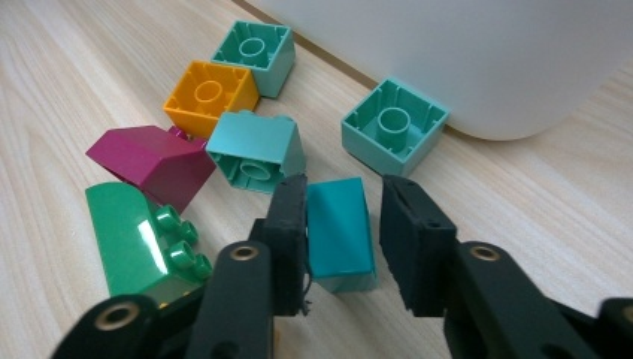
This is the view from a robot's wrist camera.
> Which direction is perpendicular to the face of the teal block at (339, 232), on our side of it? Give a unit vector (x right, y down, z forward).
[-0.15, -0.50, -0.85]
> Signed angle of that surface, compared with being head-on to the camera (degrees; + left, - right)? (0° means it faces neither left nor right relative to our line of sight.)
5
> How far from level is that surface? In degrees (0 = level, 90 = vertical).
4°
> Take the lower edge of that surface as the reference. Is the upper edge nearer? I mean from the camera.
nope
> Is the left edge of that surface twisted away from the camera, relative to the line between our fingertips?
yep
